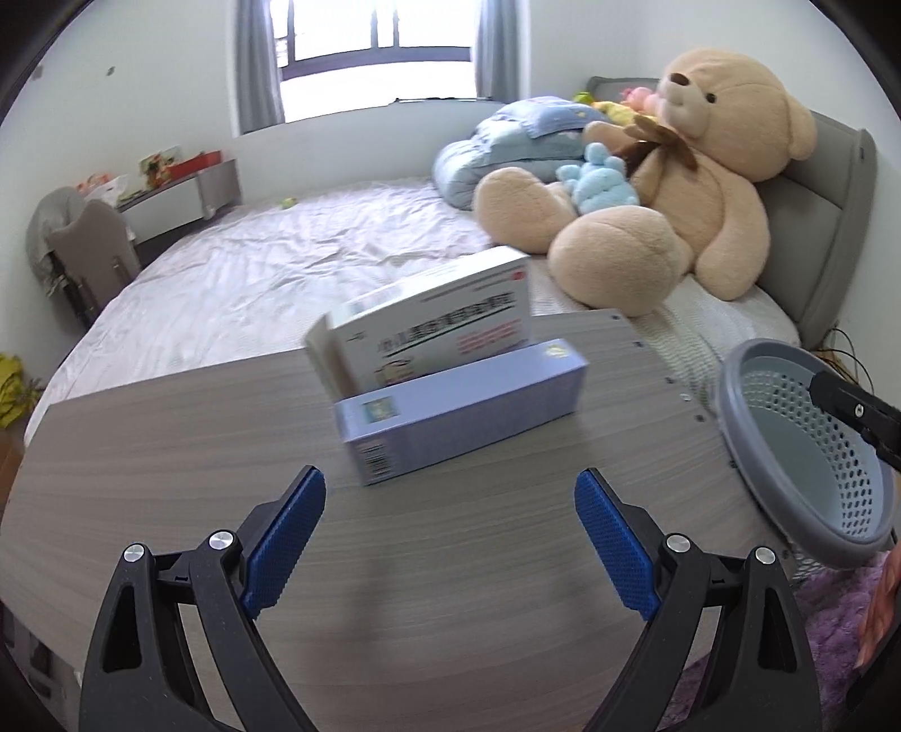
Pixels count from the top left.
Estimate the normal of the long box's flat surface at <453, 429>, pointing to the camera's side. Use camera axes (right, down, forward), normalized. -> x=0.39, y=0.55, z=-0.74
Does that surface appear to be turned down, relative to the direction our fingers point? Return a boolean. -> true
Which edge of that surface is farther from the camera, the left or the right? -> the right edge
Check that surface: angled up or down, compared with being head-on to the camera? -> down
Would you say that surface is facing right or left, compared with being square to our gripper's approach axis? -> right
